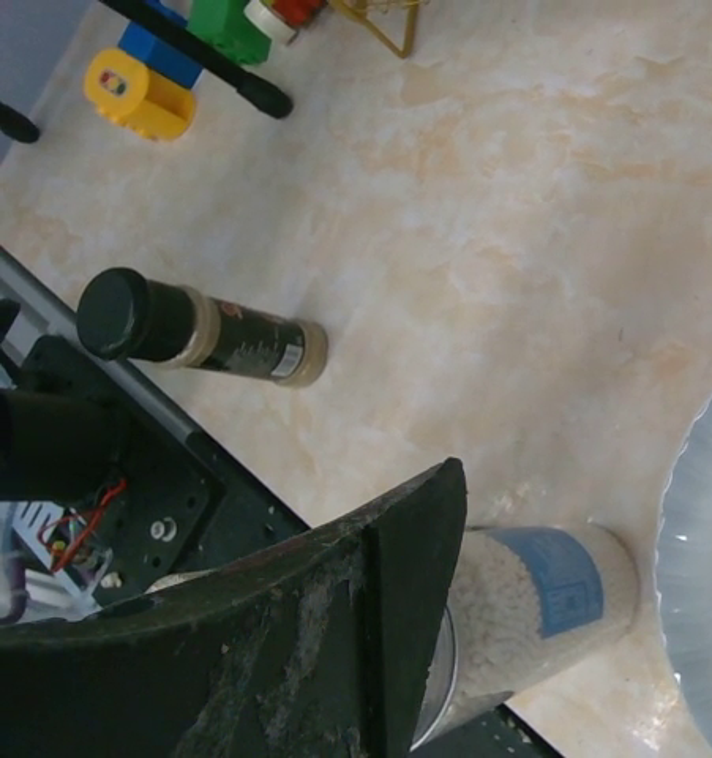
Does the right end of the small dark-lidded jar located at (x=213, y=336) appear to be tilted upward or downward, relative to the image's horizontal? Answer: downward
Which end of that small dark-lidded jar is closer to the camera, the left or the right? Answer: the left end
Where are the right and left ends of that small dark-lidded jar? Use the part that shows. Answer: (x=325, y=362) and (x=78, y=305)
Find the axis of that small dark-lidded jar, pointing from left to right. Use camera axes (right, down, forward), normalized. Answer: [0.68, 0.16, 0.71]
